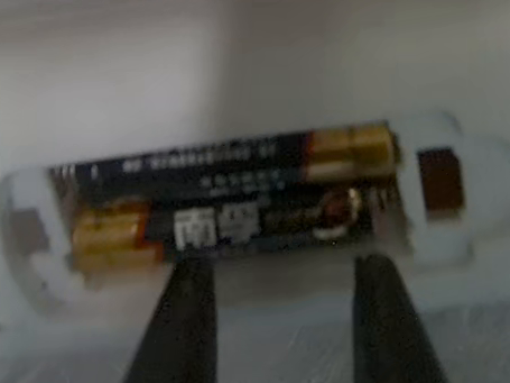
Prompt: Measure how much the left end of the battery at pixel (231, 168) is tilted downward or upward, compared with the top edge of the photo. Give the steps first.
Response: Ends: left (55, 188); right (398, 149)
Result: Down by 7°

